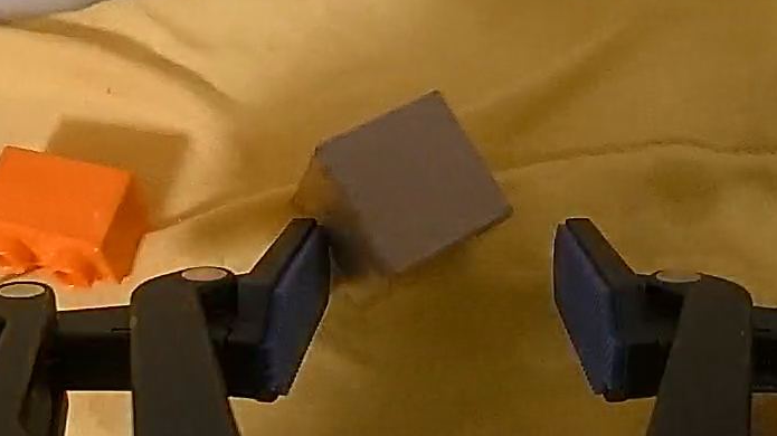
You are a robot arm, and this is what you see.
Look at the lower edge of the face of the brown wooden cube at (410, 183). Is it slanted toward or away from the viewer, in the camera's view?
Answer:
toward
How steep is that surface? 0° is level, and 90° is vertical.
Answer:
8 degrees
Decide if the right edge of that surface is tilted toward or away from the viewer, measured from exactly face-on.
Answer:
away
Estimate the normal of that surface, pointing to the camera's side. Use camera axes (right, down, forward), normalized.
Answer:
x=0.21, y=-0.30, z=-0.93
